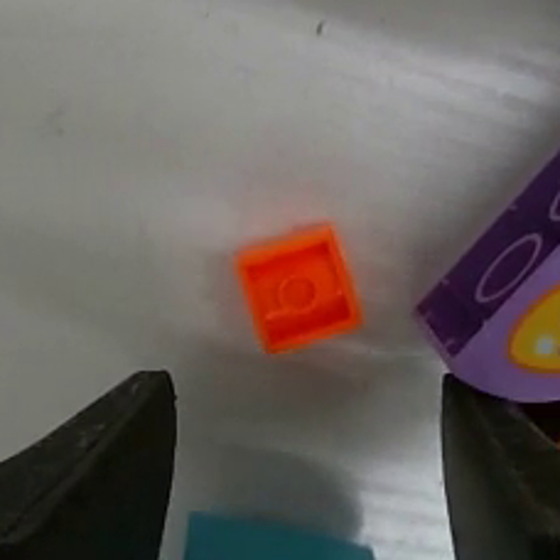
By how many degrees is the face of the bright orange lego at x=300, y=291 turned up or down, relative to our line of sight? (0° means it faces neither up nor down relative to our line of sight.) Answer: 10 degrees down.
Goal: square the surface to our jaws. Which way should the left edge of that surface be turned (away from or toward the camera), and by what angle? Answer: Turn it 3 degrees away from the camera.
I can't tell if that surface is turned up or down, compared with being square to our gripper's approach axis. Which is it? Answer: Up.
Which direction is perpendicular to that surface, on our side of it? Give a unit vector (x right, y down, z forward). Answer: x=0.00, y=0.17, z=-0.99
